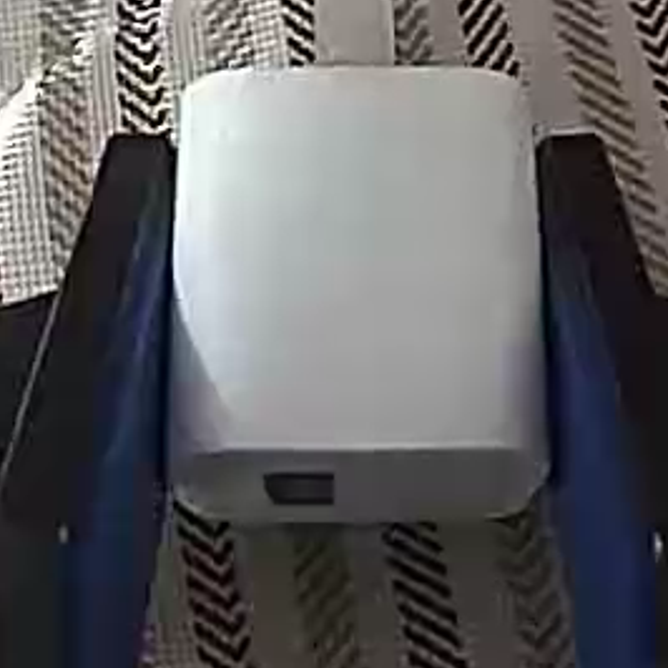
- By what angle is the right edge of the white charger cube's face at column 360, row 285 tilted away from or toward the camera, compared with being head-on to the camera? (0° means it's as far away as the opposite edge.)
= 2 deg away from the camera
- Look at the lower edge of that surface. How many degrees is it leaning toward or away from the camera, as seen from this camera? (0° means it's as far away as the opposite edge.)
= 11 deg toward the camera
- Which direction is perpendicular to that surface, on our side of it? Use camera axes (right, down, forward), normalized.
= x=0.01, y=-0.16, z=-0.99
